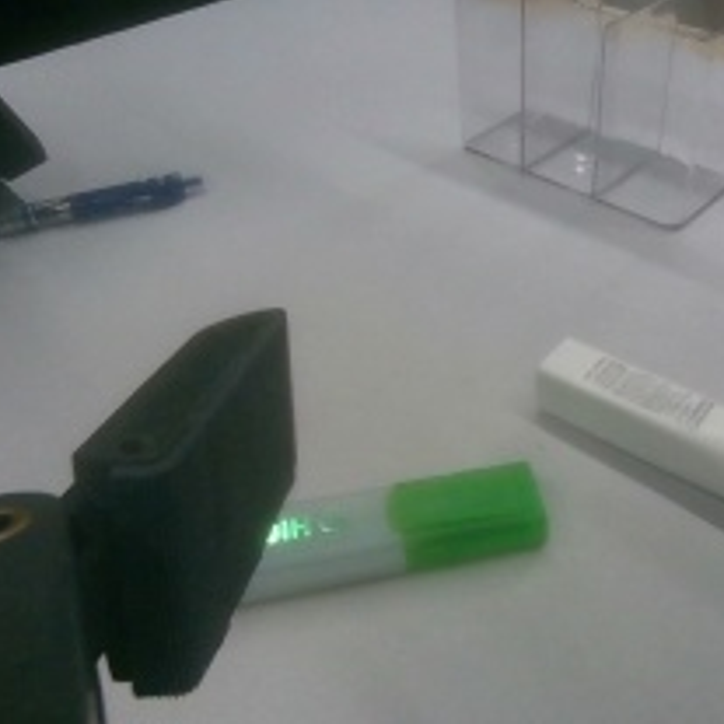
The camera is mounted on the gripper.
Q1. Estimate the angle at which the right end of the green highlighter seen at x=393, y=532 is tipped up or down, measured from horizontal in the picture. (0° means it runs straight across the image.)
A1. Up by 11°.

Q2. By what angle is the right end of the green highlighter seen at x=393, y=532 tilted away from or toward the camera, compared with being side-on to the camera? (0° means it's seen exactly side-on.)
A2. Away from the camera by 1°.

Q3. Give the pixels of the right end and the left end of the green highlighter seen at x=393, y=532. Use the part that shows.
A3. x=541, y=503 and x=238, y=562

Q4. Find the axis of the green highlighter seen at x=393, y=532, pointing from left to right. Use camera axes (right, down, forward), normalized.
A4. [0.99, -0.15, 0.01]

